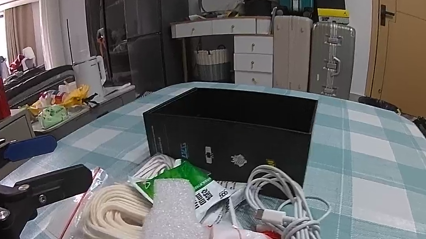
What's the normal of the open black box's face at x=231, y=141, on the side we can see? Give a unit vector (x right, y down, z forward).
[-0.43, 0.32, -0.84]
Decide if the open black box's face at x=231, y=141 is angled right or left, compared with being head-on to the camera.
Left.
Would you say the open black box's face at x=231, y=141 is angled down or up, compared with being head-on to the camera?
Down.
